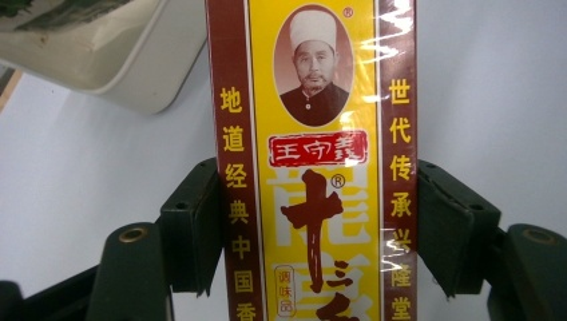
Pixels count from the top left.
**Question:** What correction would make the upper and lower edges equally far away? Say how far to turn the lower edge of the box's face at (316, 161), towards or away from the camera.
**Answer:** Turn it towards the camera by 6 degrees.

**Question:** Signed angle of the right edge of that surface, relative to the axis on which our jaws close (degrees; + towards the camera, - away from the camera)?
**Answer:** 1

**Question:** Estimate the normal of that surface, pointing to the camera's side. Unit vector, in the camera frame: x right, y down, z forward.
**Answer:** x=-0.02, y=0.11, z=-0.99

